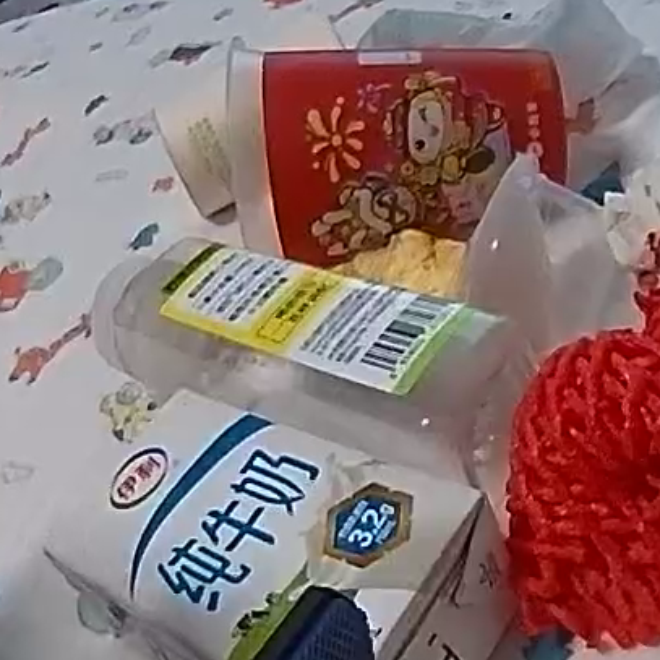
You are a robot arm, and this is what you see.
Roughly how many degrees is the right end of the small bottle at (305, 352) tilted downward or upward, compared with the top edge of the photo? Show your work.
Ends: right (517, 410); left (98, 289)
Result: 16 degrees downward

